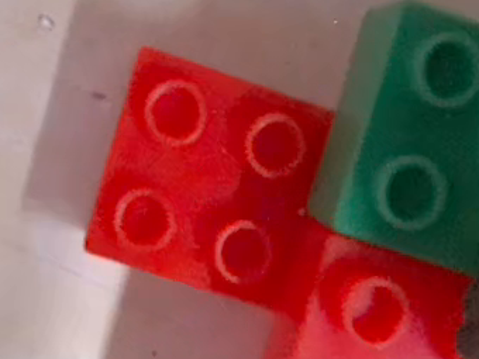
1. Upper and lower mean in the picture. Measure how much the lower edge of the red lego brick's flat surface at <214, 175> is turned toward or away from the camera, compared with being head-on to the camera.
1 degree away.
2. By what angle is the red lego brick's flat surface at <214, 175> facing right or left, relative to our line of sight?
5 degrees right.
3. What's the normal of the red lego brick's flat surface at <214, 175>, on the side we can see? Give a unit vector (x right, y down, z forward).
[0.12, 0.03, -0.99]
